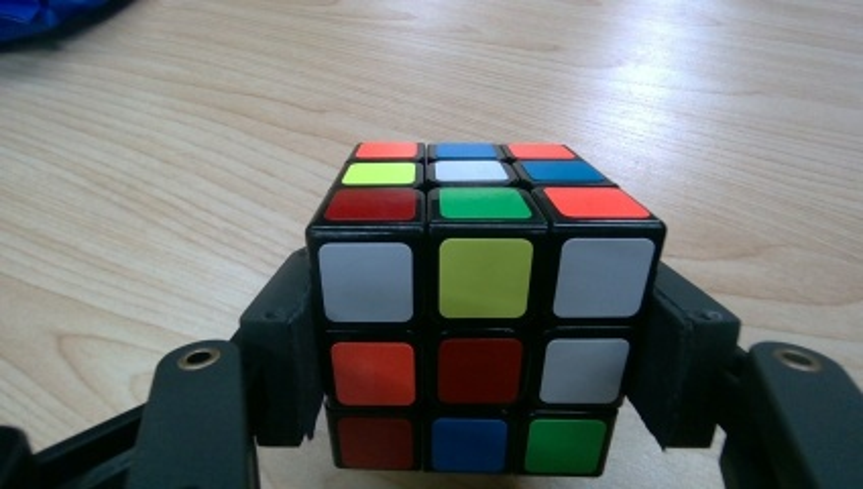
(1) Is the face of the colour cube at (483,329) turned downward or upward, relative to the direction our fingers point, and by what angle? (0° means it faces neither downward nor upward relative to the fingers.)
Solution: down by 3 degrees
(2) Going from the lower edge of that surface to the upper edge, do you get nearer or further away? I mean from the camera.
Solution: nearer
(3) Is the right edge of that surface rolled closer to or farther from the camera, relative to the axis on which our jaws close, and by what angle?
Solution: 0 degrees
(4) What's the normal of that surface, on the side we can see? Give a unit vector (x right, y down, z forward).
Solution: (0.01, 0.36, -0.93)
